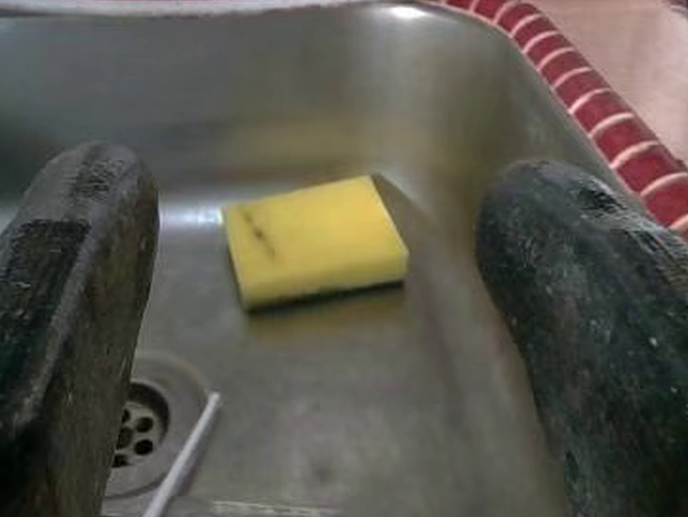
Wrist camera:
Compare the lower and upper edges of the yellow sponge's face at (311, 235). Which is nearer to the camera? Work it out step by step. Normal (right, down, forward): x=0.02, y=-0.56, z=-0.83
Result: Lower.
